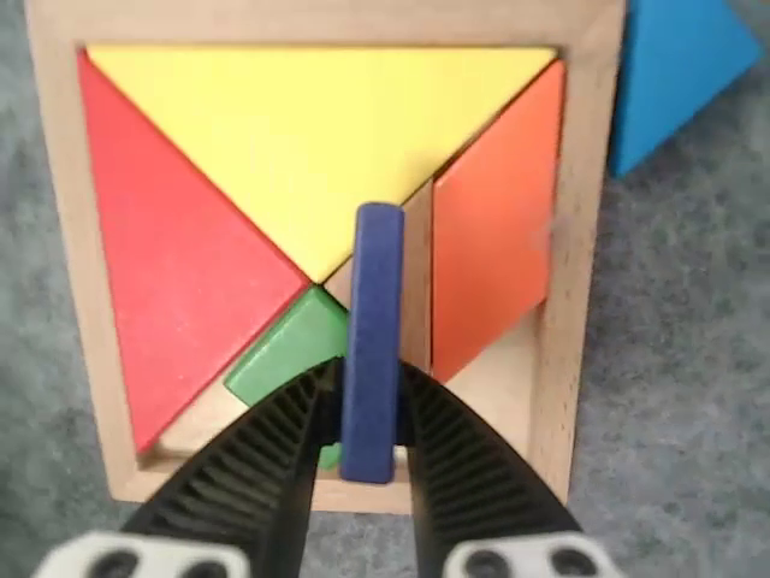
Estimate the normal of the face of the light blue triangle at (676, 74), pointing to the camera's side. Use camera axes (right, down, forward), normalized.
[-0.11, 0.29, -0.95]
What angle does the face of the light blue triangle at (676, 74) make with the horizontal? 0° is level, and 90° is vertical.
1°
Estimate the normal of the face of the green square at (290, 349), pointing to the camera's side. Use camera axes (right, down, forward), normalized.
[-0.07, 0.32, -0.95]
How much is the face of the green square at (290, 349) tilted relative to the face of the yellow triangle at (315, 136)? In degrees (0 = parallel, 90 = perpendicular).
4°
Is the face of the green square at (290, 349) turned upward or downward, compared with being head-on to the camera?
Down
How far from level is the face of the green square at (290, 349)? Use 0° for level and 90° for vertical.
2°
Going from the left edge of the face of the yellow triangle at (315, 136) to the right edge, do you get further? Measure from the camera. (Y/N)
N
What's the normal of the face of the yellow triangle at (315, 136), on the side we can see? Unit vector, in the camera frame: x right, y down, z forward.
[-0.11, 0.27, -0.96]
